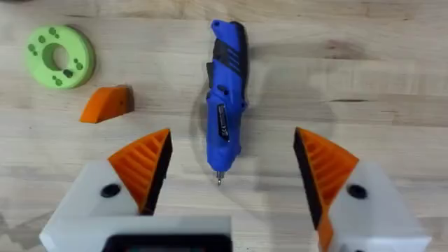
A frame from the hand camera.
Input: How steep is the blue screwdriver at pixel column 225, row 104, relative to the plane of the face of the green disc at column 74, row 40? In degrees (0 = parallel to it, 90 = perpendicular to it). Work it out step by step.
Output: Ends: upper column 232, row 21; lower column 218, row 185
Axis, lower to upper (right, down, forward): [0.08, -0.99, -0.12]
Other normal: [-0.03, 0.18, -0.98]
Result: 4 degrees
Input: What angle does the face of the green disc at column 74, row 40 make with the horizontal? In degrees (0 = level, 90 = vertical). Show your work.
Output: Normal (right, down, forward): [-0.03, 0.18, -0.98]
Up: [-0.04, 0.18, -0.98]
Result: 0 degrees
